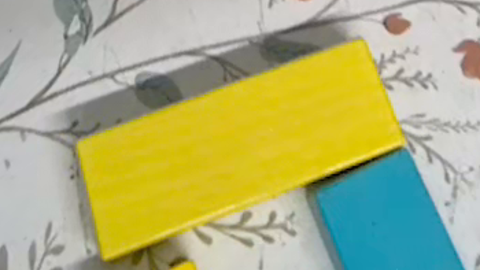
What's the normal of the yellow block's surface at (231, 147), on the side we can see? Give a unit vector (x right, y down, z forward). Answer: x=0.08, y=-0.10, z=-0.99
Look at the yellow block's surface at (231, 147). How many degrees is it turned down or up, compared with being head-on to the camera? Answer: up by 5 degrees
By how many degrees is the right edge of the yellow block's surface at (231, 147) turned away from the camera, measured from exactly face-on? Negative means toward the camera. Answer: 4
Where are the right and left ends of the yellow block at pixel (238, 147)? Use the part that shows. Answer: (385, 89) and (88, 205)
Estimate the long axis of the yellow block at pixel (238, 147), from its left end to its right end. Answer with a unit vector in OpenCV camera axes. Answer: x=0.94, y=-0.33, z=0.11
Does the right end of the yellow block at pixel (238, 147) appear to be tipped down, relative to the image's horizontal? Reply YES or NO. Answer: NO
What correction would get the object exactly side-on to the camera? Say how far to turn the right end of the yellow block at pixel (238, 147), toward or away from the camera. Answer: turn it toward the camera by 6 degrees
